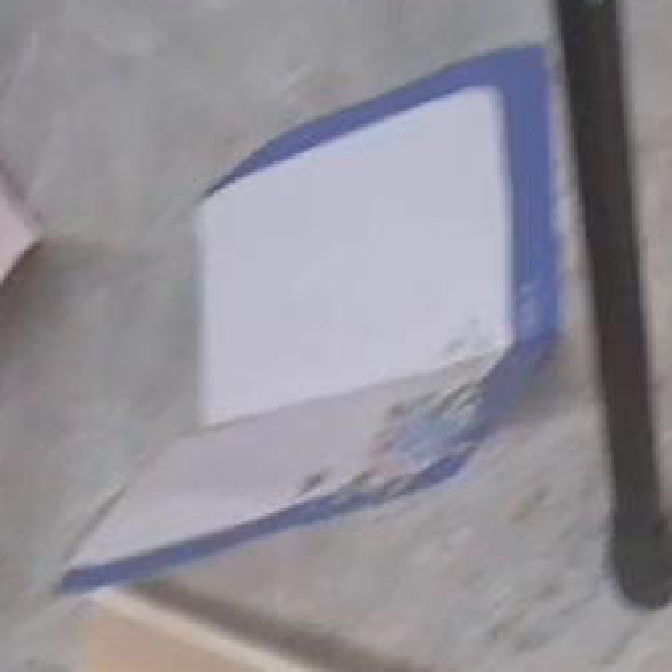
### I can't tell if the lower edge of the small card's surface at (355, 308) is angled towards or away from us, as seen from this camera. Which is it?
towards us

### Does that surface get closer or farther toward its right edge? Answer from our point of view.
closer

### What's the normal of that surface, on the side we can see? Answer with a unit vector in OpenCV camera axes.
x=-0.61, y=-0.44, z=-0.66

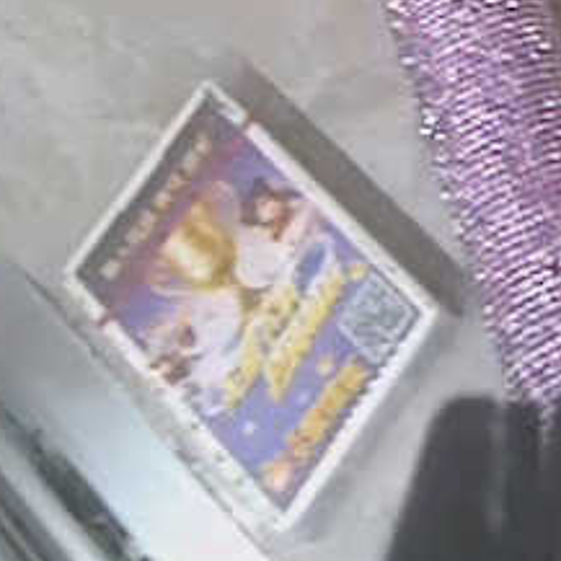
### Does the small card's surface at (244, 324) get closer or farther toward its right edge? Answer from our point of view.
closer

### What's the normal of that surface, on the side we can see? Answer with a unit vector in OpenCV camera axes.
x=-0.41, y=-0.12, z=-0.90

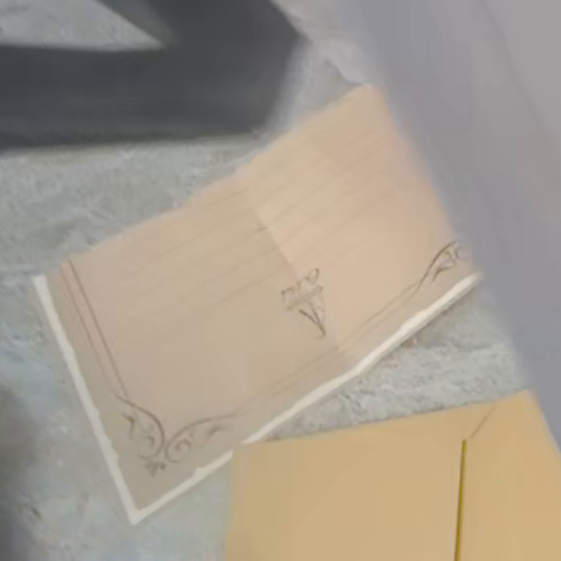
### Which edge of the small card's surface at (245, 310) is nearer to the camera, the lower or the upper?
the lower edge

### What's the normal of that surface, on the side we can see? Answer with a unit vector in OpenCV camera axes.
x=-0.22, y=-0.43, z=-0.88

